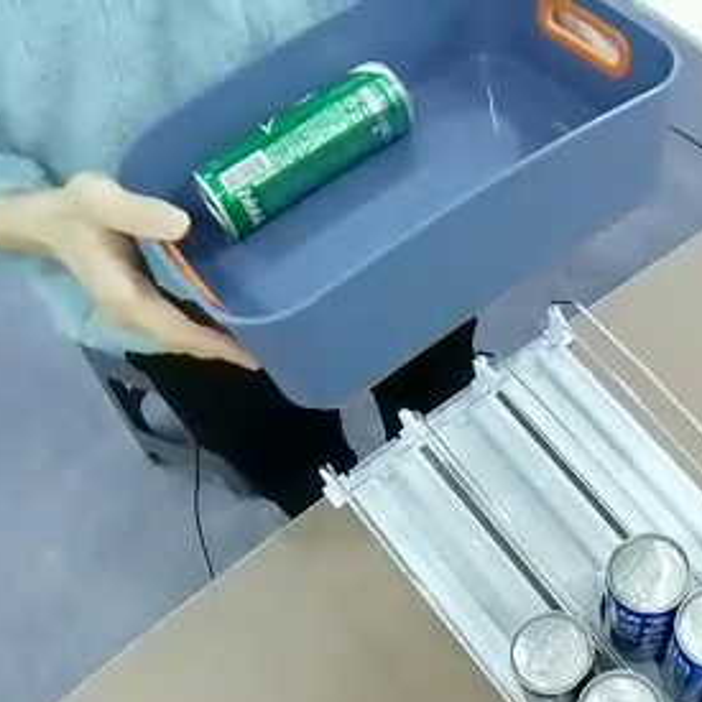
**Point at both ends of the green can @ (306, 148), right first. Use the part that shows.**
(405, 89) and (210, 212)

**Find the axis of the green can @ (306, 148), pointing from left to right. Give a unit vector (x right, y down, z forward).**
[0.80, -0.58, 0.15]

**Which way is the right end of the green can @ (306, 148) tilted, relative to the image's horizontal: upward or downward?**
Up.

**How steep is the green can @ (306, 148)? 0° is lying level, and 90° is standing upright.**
0 deg.

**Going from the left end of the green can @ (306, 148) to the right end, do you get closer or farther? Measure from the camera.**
Farther.

